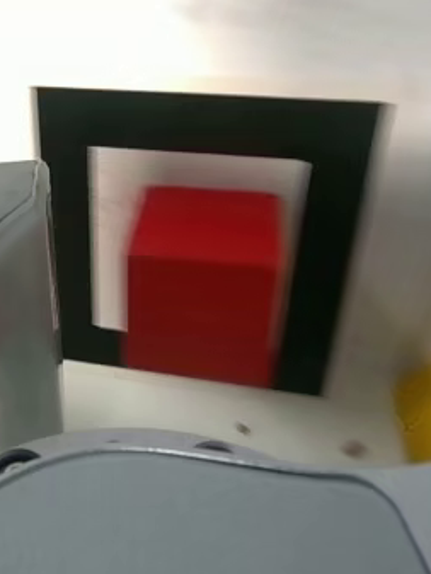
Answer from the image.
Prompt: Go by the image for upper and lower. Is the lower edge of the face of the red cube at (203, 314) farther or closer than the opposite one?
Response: farther

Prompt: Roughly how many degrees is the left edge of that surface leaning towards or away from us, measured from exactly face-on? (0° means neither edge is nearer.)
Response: away by 6 deg

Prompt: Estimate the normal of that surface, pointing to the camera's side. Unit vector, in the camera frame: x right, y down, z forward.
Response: [-0.06, 0.56, -0.83]

